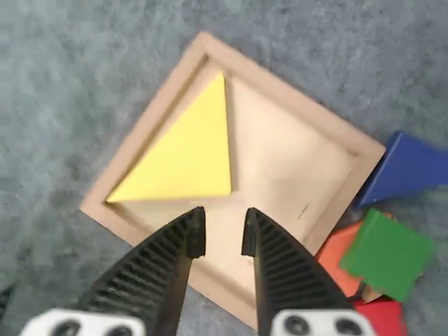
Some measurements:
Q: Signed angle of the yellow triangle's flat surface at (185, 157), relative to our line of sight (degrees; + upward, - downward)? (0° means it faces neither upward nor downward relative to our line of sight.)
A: 3
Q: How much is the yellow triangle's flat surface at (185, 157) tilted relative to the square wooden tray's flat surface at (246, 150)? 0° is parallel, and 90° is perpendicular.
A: 2 degrees
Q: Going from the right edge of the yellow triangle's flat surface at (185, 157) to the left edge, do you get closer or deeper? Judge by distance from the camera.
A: Deeper
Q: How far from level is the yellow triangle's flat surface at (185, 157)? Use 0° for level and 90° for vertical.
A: 4 degrees
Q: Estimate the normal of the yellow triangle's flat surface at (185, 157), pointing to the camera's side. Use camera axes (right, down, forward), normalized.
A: [-0.11, -0.02, -0.99]
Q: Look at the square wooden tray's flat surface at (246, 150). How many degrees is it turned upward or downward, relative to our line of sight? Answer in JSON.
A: {"direction": "up", "degrees": 3}
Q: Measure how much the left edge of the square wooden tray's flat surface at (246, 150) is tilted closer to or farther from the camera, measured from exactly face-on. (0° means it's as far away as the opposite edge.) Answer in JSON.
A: {"direction": "farther", "degrees": 1}
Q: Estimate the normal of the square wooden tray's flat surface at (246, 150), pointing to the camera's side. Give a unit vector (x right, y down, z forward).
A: [-0.08, 0.00, -1.00]
